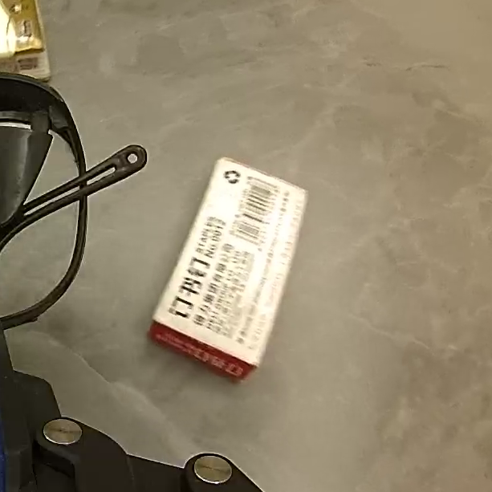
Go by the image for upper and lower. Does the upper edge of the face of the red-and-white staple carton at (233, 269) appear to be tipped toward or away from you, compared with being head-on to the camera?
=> away from me
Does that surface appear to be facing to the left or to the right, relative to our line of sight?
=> to the right
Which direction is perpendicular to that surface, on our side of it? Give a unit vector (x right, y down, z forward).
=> x=0.25, y=-0.46, z=-0.85
